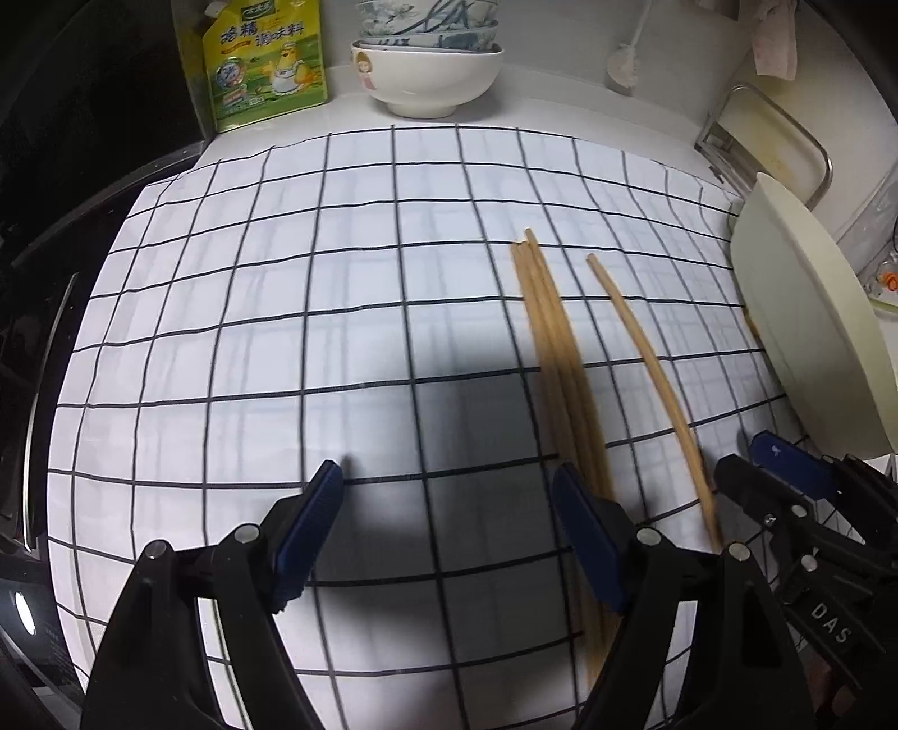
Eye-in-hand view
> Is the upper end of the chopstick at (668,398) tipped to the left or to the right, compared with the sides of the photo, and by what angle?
to the left by 24 deg
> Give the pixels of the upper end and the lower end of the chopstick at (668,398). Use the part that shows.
(589,254) and (719,552)
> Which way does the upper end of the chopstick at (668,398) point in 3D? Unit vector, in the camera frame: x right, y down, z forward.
x=-0.30, y=-0.87, z=0.39
